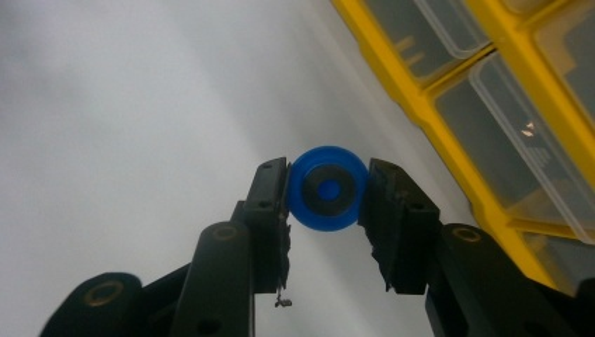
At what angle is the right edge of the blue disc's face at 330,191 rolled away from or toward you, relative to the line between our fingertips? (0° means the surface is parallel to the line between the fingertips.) away by 3°
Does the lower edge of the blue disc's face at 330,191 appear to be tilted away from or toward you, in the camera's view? away
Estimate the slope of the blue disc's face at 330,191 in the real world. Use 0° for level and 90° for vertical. 25°
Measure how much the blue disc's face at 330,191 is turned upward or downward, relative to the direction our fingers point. down by 4°
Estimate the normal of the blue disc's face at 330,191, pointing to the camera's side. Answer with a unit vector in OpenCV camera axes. [0.06, 0.37, -0.93]
